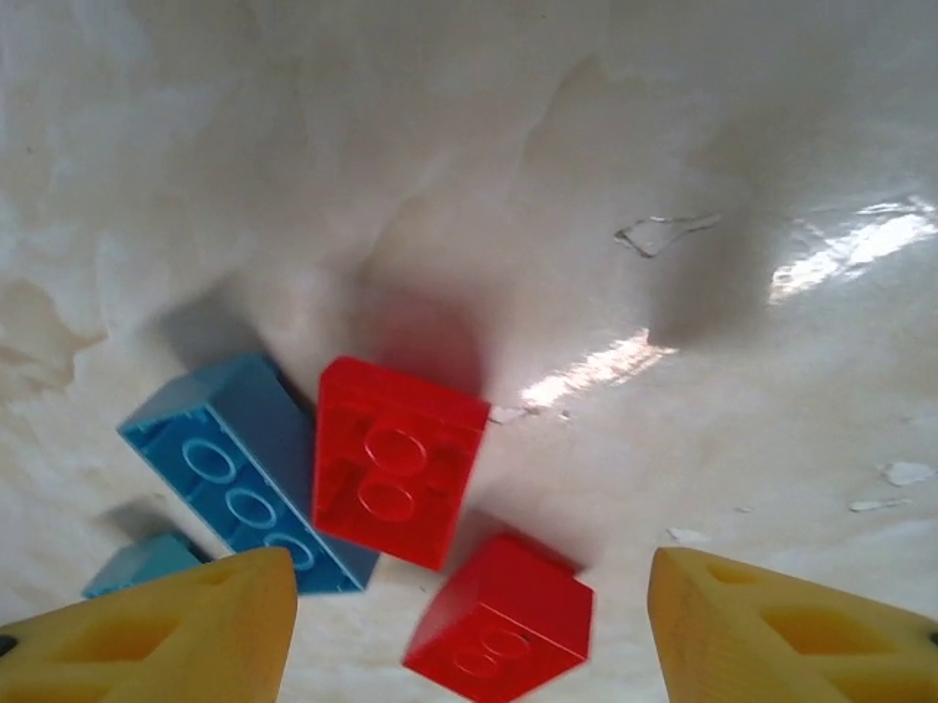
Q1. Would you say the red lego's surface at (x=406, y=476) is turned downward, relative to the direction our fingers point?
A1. yes

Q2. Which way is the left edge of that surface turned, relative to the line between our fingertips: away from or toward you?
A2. away from me

